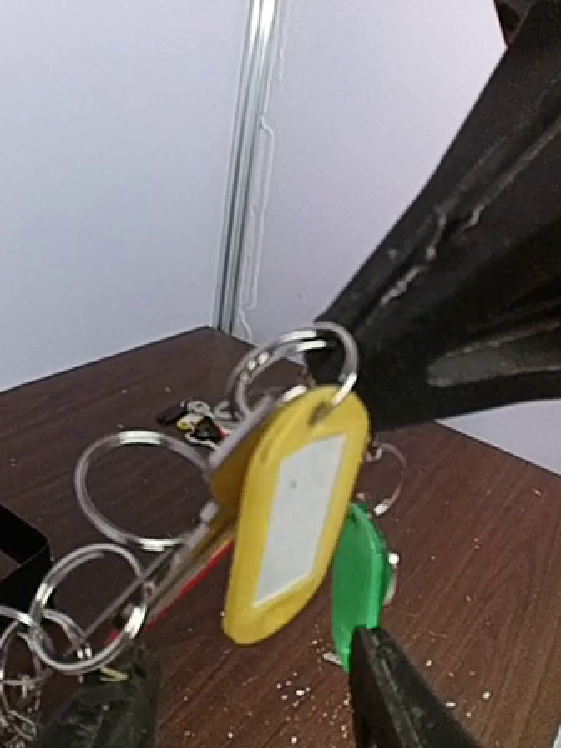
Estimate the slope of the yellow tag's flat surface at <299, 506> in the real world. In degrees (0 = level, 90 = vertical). 85 deg
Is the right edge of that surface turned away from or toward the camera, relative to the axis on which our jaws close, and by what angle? Away by 39 deg
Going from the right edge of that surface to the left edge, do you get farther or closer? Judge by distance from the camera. Closer
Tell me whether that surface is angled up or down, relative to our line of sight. Down
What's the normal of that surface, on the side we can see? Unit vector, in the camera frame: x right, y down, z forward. (0.65, 0.33, -0.68)
